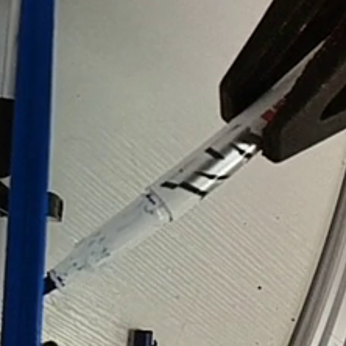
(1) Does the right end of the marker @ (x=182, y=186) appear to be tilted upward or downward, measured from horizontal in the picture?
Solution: up
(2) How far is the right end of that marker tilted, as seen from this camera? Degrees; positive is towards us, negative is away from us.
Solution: -14
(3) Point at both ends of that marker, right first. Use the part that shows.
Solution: (x=311, y=69) and (x=45, y=292)
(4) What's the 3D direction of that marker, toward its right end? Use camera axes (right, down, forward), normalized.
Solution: [0.76, -0.62, 0.22]
